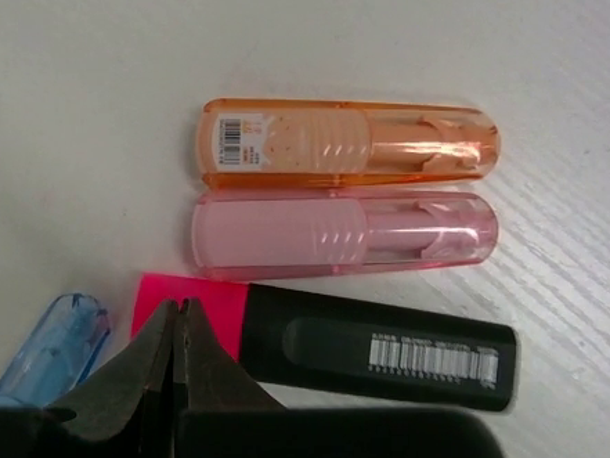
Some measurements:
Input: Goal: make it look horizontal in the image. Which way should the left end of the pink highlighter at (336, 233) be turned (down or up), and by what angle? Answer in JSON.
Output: {"turn": "up", "degrees": 3}
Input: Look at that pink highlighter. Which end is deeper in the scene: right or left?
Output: Right.
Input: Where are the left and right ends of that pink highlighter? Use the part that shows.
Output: (192, 240) and (497, 226)
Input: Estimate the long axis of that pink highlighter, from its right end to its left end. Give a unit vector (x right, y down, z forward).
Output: x=-0.99, y=0.05, z=-0.12
